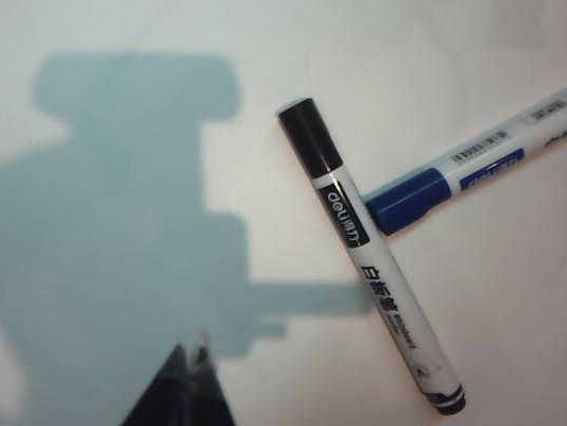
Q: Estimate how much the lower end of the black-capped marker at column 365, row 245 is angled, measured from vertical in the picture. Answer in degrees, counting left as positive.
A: -28
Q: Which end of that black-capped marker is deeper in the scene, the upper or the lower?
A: Lower
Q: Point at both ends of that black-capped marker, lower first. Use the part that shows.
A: column 454, row 413 and column 290, row 103
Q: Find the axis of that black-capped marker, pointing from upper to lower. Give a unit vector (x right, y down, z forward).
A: [0.46, 0.87, 0.16]
